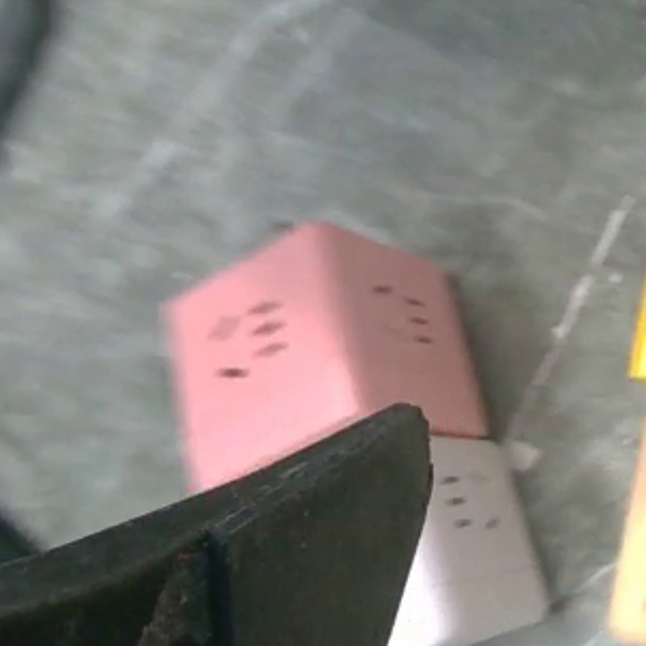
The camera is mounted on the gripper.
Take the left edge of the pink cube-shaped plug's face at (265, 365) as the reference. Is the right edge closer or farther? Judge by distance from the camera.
Closer.
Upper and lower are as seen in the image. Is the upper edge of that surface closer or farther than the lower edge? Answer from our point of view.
Farther.
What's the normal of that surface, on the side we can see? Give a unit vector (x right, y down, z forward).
[-0.68, -0.20, -0.70]
